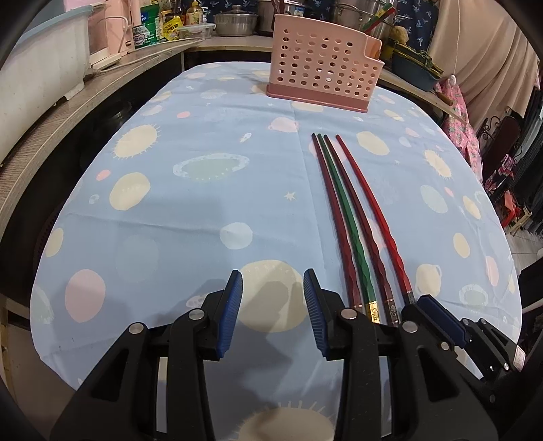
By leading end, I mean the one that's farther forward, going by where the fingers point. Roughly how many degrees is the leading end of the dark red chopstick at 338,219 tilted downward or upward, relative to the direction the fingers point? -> Up by 41°
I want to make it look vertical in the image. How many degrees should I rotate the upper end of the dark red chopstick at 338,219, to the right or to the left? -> Turn it right by 14°
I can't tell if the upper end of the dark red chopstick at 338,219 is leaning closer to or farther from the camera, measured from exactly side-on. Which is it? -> Farther
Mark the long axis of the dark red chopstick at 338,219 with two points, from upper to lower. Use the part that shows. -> 312,133 and 355,306
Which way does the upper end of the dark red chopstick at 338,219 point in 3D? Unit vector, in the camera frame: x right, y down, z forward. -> x=-0.04, y=-0.84, z=0.55
